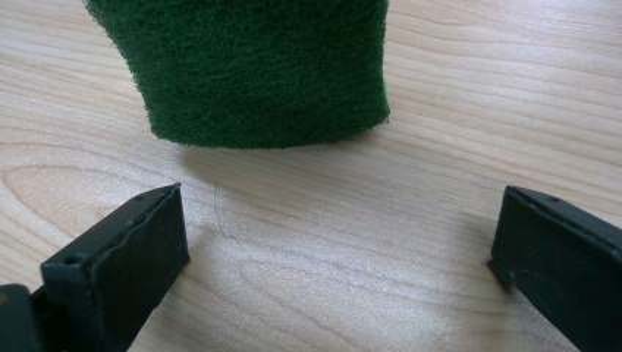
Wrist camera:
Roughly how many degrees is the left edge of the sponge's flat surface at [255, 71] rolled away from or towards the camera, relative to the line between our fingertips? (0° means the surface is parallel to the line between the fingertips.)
Towards by 3°.
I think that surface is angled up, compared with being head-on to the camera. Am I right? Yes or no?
No.
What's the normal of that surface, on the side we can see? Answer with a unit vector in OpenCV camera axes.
(0.05, 0.90, -0.42)
